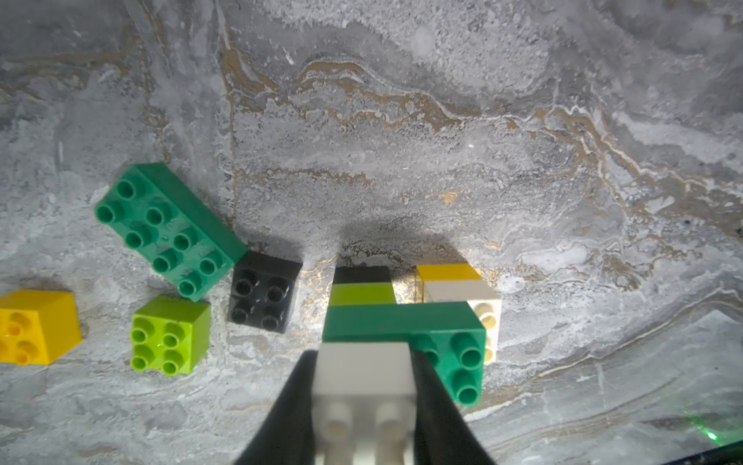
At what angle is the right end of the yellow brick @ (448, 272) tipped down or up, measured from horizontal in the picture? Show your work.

Ends: right (481, 272); left (417, 273)
Result: 1° up

